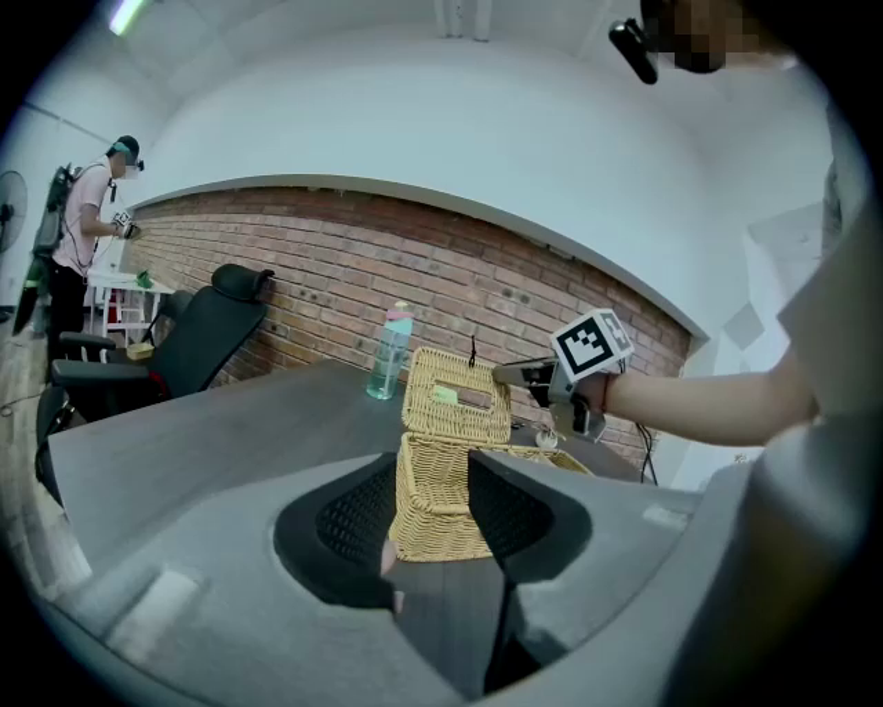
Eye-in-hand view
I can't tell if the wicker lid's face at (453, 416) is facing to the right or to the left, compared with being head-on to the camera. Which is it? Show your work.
Normal (right, down, forward): [0.27, -0.32, -0.91]
Result: right
